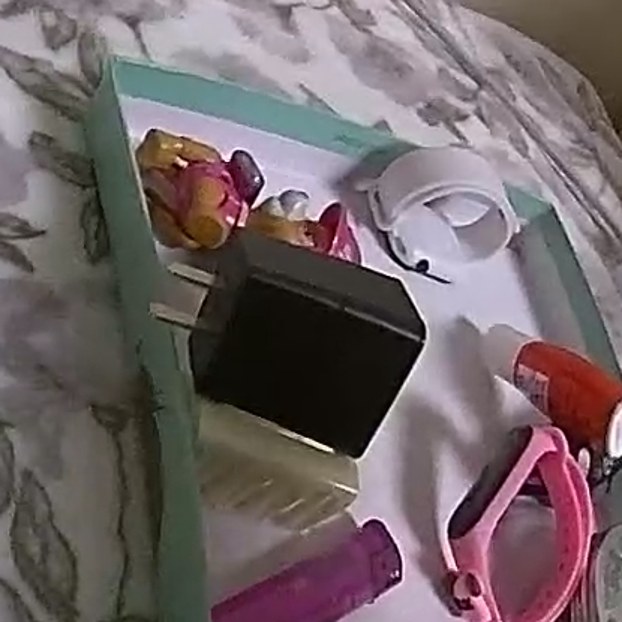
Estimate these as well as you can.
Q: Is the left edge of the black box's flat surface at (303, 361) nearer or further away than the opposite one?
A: Nearer
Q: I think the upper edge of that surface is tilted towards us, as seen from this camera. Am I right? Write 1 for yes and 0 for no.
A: 1
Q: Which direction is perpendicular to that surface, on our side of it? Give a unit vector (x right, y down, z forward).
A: (0.16, 0.49, -0.86)
